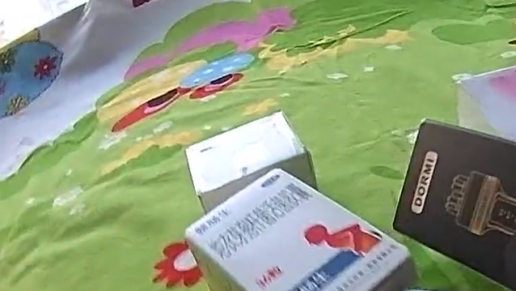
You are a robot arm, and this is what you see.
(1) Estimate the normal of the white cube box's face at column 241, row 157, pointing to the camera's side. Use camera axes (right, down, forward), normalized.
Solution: x=-0.25, y=-0.81, z=-0.53
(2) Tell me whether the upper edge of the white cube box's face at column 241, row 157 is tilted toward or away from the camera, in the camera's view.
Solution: away from the camera
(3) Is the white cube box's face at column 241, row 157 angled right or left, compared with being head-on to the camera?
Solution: left
